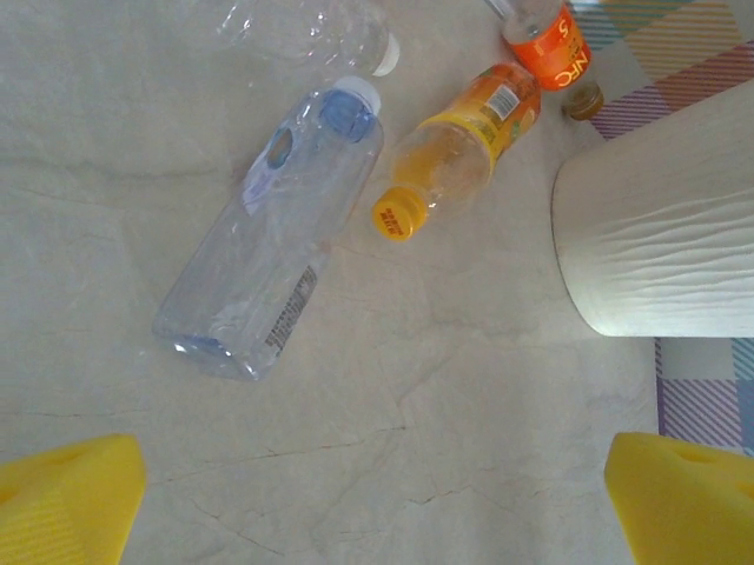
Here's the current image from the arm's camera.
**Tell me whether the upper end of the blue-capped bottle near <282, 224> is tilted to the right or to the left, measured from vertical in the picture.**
to the right

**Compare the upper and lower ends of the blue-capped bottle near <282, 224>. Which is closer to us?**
the lower end

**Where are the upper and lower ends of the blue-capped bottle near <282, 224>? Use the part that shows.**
<366, 81> and <200, 366>

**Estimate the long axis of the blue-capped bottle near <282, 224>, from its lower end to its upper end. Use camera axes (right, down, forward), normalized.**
(0.31, -0.78, 0.54)

